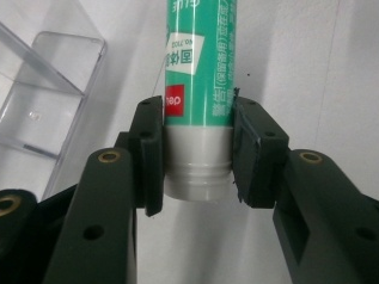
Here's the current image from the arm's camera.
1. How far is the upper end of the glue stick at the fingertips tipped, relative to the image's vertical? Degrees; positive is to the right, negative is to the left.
2
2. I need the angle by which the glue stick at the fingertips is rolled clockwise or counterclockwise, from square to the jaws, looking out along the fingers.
CW by 2°
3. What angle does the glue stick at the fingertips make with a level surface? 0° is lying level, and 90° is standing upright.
22°
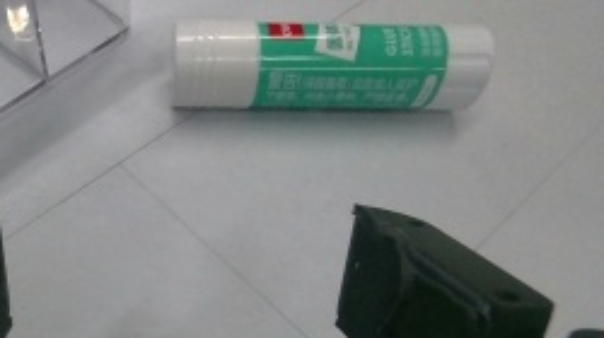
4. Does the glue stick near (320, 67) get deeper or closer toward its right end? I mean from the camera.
deeper
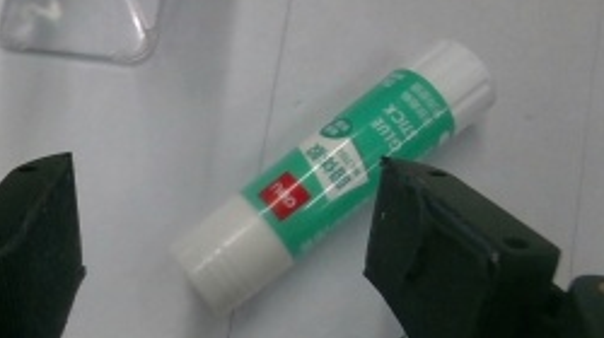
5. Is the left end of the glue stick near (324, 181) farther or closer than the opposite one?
closer
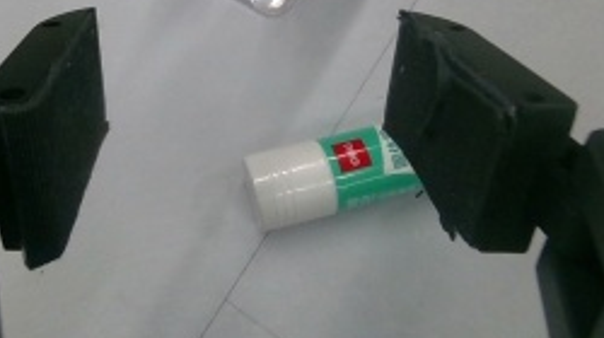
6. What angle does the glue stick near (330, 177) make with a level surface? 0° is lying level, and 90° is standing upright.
3°
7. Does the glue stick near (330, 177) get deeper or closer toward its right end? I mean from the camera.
deeper
